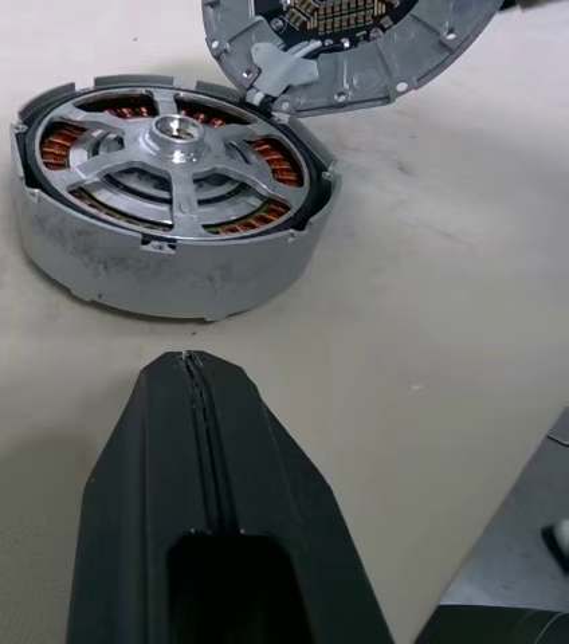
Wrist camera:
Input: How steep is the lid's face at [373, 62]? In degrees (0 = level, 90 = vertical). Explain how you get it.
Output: Normal (right, down, forward): (-0.24, 0.08, -0.97)
Up: (0.27, -0.70, -0.66)
Result: 59°
